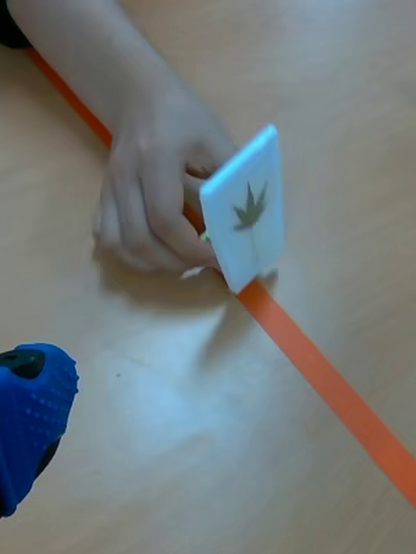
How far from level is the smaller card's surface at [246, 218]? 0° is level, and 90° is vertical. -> 78°
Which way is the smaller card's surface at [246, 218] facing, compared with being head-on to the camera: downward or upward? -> Downward
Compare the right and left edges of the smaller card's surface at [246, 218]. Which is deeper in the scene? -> The right edge
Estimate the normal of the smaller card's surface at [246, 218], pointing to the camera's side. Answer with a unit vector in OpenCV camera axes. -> x=0.72, y=0.44, z=-0.54
